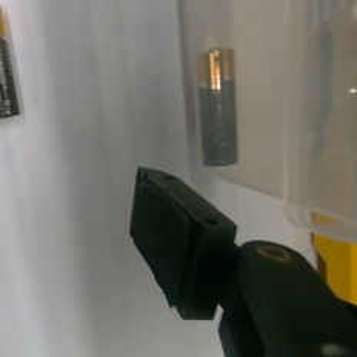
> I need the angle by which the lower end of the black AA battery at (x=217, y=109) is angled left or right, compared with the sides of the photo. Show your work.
Ends: lower (x=219, y=165); upper (x=214, y=49)
Result: right by 2 deg
